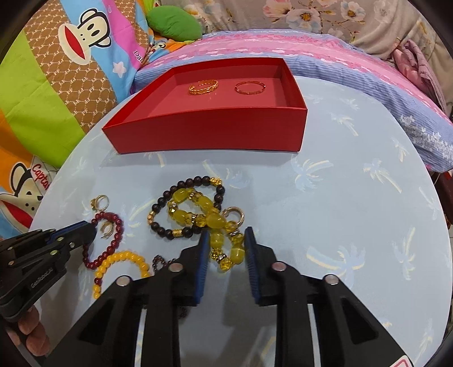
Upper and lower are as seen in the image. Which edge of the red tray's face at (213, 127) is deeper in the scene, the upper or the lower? The lower edge.
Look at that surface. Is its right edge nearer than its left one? Yes.
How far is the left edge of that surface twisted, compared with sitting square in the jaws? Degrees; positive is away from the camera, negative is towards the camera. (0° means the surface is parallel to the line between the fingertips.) 9
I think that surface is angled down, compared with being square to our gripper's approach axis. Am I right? Yes.
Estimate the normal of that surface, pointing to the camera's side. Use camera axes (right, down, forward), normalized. x=-0.17, y=0.81, z=-0.56
